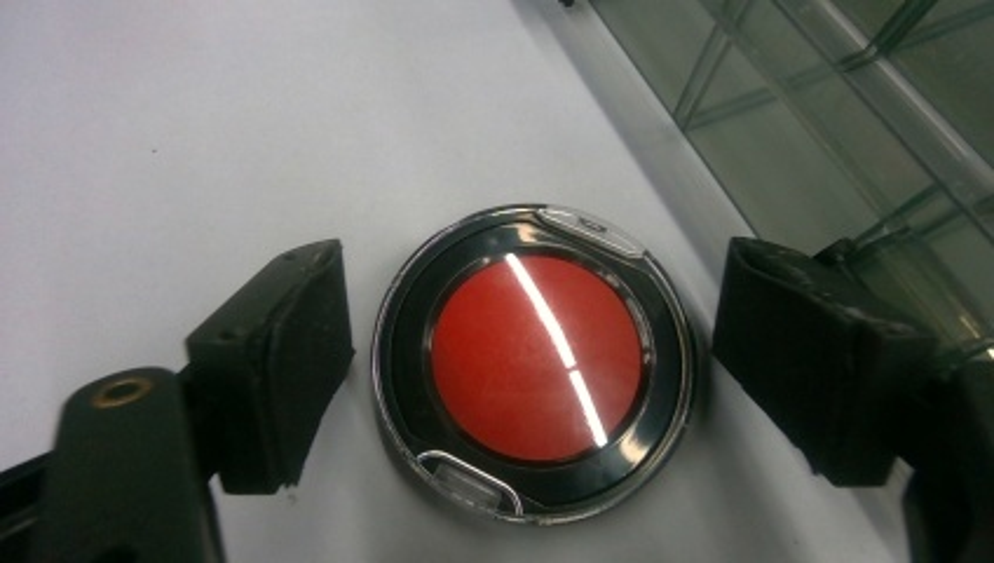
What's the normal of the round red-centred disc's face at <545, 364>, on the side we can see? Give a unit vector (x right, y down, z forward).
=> [-0.01, -0.33, -0.94]
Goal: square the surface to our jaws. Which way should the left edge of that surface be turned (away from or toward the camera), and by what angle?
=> Turn it 1° toward the camera.
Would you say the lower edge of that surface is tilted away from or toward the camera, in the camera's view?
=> Toward.
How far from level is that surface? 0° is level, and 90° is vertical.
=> 3°.
